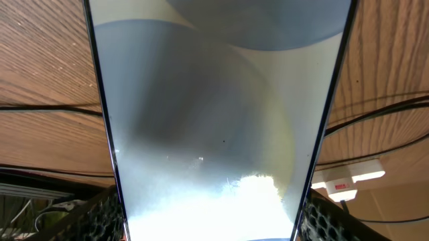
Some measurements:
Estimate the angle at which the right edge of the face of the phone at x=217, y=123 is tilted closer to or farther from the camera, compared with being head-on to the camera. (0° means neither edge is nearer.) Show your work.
Normal (right, down, forward): (-0.03, 0.35, -0.94)
Result: 1° closer to the camera
